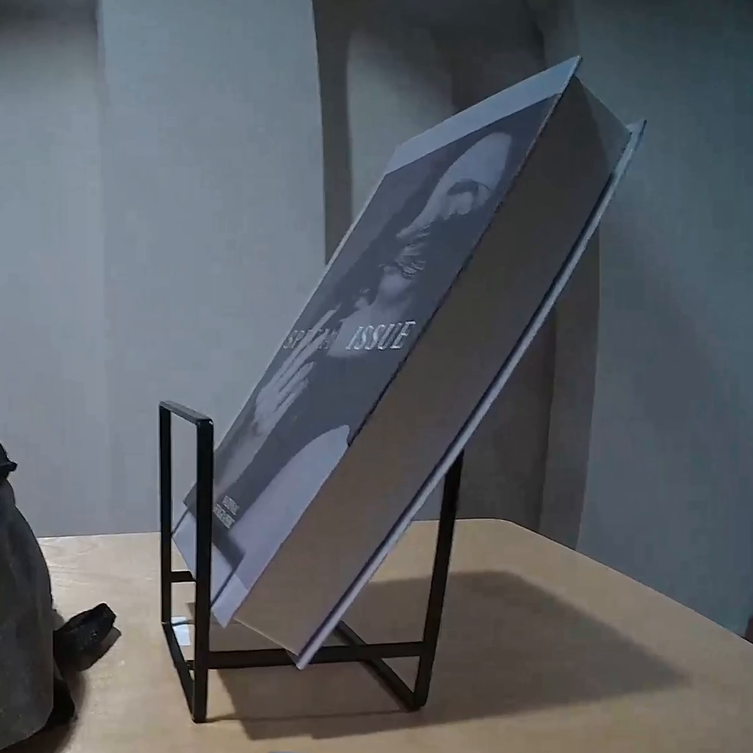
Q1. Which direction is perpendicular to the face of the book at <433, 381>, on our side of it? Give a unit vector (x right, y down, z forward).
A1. (0.42, 0.03, -0.91)

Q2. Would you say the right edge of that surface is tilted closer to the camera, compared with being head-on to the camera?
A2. no

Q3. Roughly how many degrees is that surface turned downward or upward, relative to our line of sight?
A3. 3 degrees down

